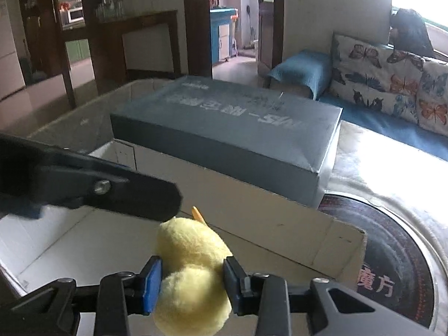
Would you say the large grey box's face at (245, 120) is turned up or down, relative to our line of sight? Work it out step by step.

Normal (right, down, forward): x=0.02, y=-0.81, z=-0.58
Result: up

